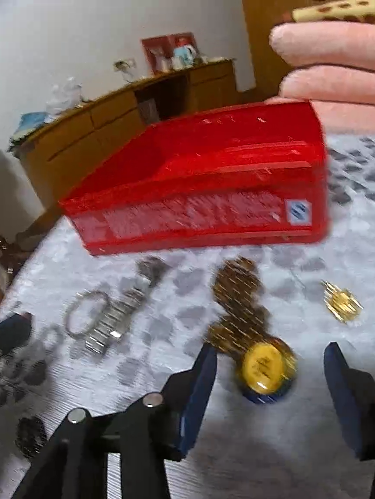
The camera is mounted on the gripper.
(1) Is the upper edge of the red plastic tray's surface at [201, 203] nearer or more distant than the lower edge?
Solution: nearer
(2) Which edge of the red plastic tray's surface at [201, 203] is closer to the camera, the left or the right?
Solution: right
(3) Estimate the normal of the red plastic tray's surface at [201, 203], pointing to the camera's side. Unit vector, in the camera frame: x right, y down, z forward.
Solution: (-0.29, 0.67, -0.69)
